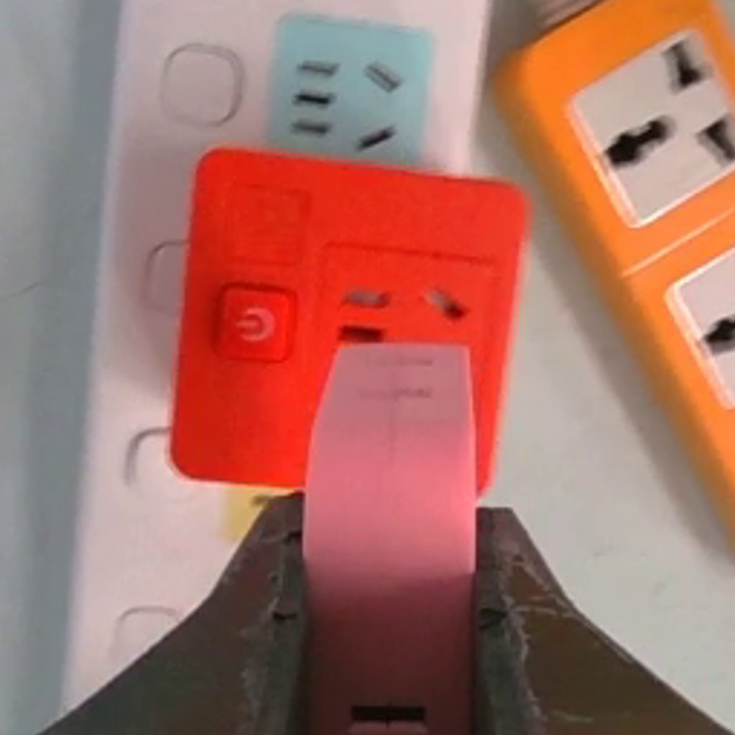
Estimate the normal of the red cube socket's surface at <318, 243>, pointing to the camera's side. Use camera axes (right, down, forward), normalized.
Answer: [0.10, 0.16, -0.98]
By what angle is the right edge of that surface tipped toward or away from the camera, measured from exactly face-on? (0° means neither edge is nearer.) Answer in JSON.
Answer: {"direction": "away", "degrees": 4}
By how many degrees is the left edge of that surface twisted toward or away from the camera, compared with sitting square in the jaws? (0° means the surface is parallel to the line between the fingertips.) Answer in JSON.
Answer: {"direction": "toward", "degrees": 8}
